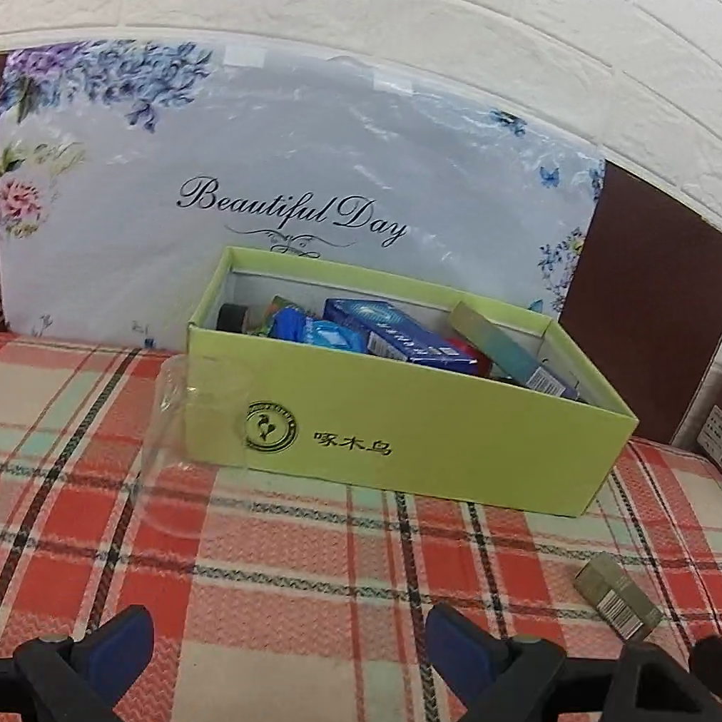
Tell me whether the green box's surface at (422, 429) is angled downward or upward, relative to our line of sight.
Downward
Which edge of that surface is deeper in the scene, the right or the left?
The right edge
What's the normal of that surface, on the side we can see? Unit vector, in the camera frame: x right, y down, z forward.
x=0.08, y=0.48, z=-0.87
